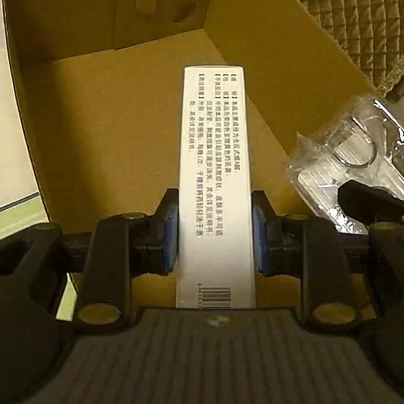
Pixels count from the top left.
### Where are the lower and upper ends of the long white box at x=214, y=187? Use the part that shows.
x=215, y=308 and x=213, y=66

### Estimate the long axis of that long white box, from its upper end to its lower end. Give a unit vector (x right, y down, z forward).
x=-0.01, y=0.93, z=-0.36

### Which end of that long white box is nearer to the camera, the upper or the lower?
the lower end

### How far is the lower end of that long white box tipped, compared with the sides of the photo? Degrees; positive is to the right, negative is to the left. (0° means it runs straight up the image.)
1

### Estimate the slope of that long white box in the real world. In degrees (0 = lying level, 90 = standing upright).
3°

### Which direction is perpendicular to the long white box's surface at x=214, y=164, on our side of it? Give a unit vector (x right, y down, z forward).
x=-0.06, y=-0.38, z=-0.92

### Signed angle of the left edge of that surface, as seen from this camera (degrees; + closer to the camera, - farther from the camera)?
-2

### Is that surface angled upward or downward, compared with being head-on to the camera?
upward

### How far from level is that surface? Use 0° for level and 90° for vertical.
14°

